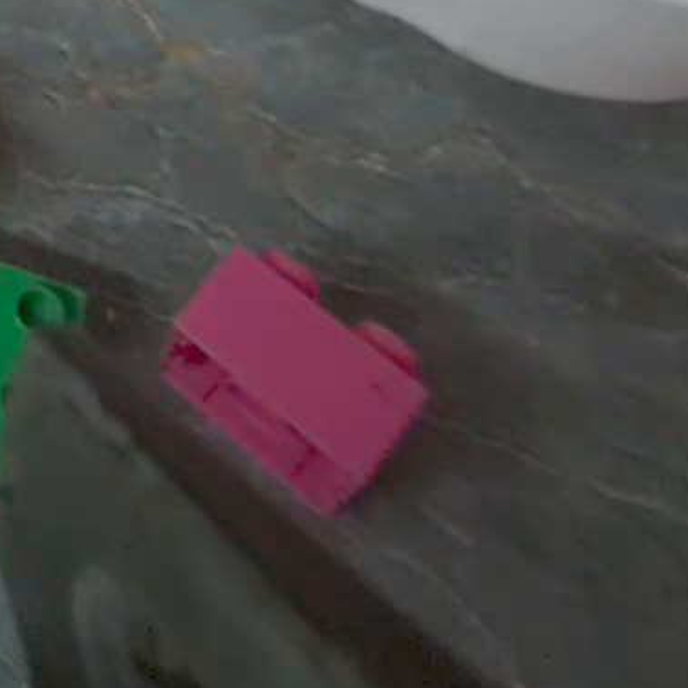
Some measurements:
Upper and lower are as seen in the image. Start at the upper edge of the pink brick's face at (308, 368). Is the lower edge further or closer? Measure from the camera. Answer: Closer.
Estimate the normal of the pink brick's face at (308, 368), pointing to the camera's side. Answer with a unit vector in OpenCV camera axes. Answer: (0.16, -0.27, -0.95)
